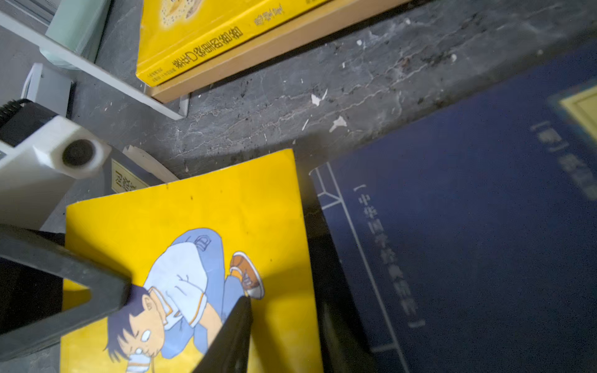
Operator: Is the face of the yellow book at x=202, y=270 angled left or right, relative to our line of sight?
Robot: Left
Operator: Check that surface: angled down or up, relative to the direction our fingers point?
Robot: Up
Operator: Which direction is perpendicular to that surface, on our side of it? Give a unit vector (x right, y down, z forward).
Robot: (-0.26, -0.21, -0.94)
